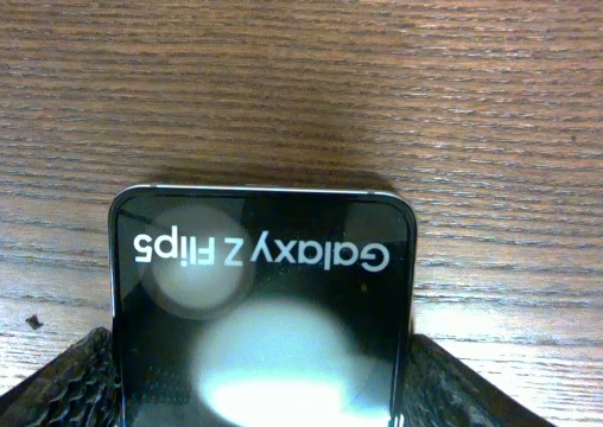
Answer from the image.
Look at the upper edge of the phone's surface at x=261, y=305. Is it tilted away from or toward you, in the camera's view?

toward

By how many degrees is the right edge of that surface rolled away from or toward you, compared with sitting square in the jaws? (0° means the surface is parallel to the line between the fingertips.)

0 deg

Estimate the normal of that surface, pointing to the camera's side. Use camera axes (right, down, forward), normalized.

x=0.07, y=0.09, z=-0.99

